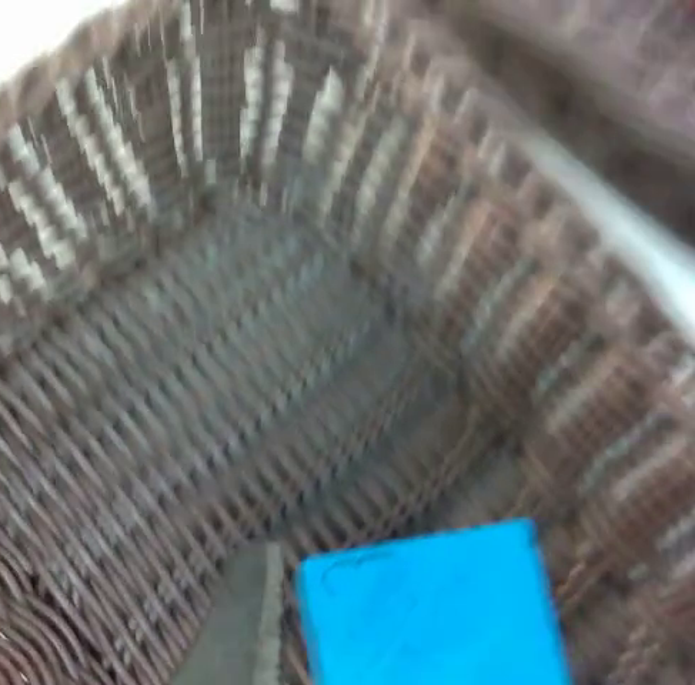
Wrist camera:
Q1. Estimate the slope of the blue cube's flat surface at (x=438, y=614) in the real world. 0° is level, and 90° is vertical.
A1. 1 degree

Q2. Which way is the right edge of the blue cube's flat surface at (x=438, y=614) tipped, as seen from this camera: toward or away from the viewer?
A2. Away from the viewer

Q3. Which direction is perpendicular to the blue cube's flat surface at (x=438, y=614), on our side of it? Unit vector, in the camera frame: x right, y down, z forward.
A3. (0.12, -0.30, -0.95)

